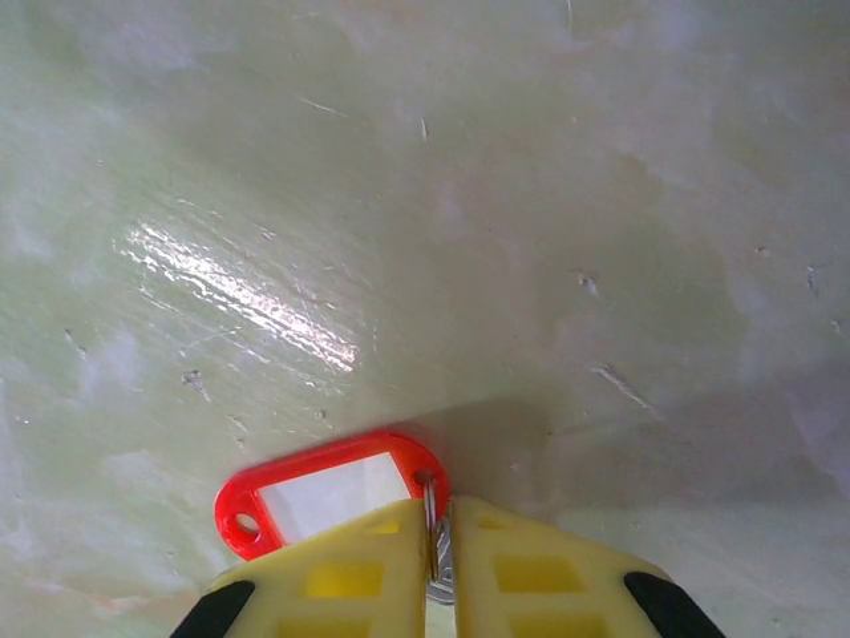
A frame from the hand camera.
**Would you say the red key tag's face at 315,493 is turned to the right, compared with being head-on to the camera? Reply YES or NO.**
NO

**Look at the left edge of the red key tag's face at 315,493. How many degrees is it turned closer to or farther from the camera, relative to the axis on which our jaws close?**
5° farther from the camera

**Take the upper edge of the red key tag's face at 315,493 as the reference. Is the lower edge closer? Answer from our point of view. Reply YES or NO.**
NO

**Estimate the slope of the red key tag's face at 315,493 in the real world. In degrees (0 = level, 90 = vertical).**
2°

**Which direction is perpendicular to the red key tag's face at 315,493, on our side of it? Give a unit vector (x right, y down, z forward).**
[-0.10, 0.30, -0.95]

